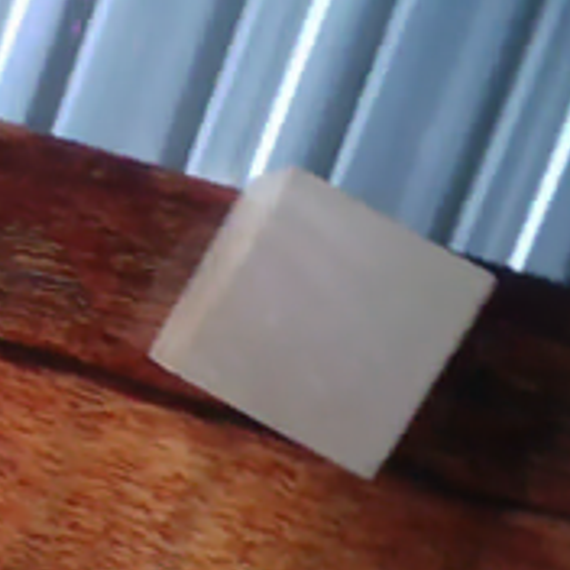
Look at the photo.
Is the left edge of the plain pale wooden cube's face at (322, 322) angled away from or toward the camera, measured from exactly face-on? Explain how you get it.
Normal (right, down, forward): (0.20, 0.03, -0.98)
Result: toward
